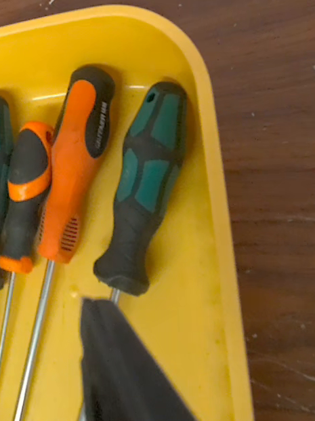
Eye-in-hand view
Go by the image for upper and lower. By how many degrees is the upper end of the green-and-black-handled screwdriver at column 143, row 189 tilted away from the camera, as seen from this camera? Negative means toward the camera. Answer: 5
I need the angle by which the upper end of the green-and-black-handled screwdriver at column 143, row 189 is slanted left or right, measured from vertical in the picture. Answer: right by 15 degrees
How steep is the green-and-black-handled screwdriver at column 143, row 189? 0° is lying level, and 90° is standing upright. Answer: 3 degrees
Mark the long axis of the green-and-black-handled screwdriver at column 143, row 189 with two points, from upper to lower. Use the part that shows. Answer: column 171, row 82 and column 114, row 302
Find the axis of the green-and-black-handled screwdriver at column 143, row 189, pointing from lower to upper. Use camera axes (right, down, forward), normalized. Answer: [0.29, -0.95, 0.05]
